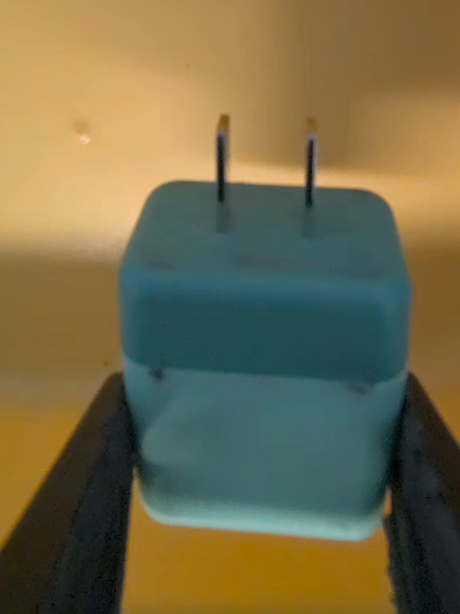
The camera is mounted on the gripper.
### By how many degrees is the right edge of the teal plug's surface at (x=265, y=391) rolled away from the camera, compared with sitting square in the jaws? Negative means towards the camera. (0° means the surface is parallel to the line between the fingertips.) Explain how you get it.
Normal (right, down, forward): x=-0.12, y=0.50, z=-0.86
Line between the fingertips: x=1.00, y=0.01, z=-0.01
Result: -6

